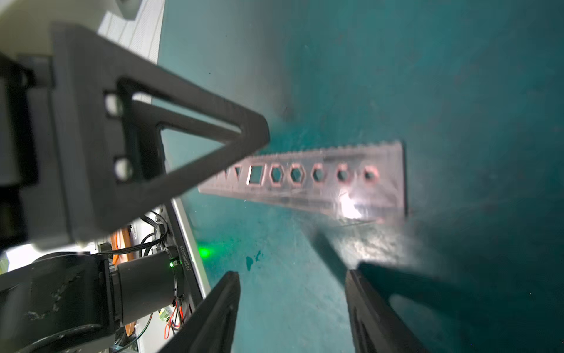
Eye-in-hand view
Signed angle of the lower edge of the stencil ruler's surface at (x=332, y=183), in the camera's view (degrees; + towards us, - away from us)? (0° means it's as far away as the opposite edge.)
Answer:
-4
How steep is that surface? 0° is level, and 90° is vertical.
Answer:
0 degrees
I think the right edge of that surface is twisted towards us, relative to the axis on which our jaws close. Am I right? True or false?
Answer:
true
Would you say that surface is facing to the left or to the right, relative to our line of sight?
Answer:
left
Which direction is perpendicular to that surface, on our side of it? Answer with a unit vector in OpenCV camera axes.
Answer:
x=-0.70, y=0.03, z=-0.71
